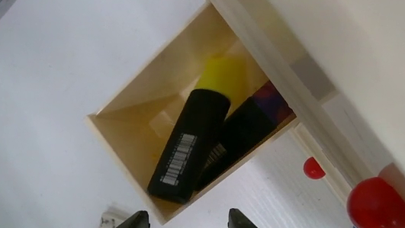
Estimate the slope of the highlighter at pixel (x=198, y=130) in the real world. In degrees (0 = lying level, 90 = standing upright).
34°.
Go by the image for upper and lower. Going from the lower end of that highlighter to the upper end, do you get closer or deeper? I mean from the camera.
Deeper.
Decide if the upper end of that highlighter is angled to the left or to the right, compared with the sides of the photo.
To the right.
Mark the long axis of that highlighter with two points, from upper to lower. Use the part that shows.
(x=234, y=54) and (x=165, y=201)
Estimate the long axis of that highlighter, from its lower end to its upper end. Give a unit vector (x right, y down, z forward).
(0.36, -0.75, 0.56)
